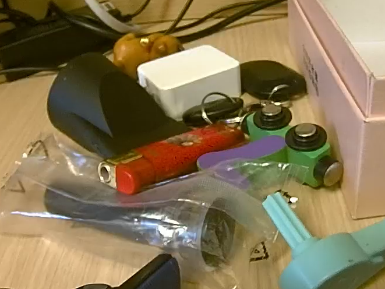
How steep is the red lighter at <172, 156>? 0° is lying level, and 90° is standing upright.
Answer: 11 degrees
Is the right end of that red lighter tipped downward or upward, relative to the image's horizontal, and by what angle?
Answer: Up by 23 degrees
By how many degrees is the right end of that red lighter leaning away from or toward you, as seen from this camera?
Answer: Away by 35 degrees
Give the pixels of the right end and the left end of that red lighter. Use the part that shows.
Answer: <242, 127> and <103, 187>
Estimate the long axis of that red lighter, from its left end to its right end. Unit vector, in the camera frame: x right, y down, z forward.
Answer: [0.74, -0.31, 0.60]
